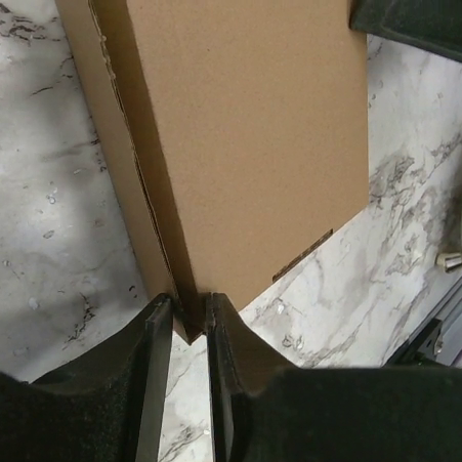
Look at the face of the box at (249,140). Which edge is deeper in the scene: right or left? The right edge
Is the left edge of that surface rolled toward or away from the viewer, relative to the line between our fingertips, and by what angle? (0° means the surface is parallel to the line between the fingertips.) 44° toward the viewer
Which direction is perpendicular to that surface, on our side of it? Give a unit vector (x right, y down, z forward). (0.73, 0.18, -0.65)
